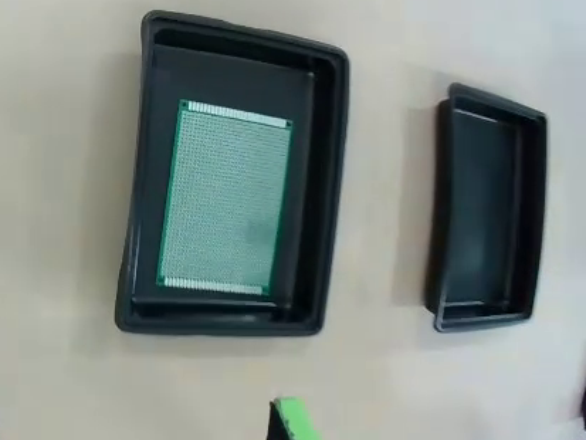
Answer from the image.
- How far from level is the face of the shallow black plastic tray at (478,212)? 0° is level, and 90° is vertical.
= 1°
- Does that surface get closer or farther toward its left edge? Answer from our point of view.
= closer
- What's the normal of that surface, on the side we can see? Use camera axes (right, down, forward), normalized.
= [0.44, 0.09, -0.89]
